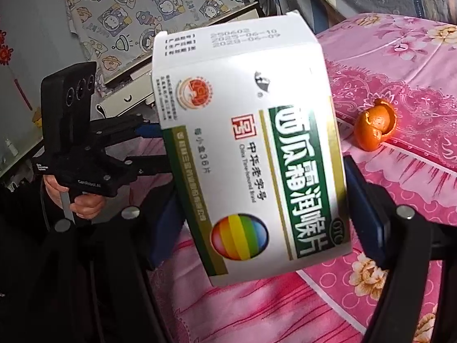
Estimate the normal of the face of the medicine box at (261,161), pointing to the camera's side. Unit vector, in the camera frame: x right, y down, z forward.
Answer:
(0.01, 0.26, -0.97)
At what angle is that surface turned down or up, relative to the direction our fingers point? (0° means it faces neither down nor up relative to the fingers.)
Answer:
Up by 16 degrees
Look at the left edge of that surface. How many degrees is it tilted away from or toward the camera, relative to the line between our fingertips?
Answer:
Toward the camera by 9 degrees
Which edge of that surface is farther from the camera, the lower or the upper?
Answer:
The lower edge
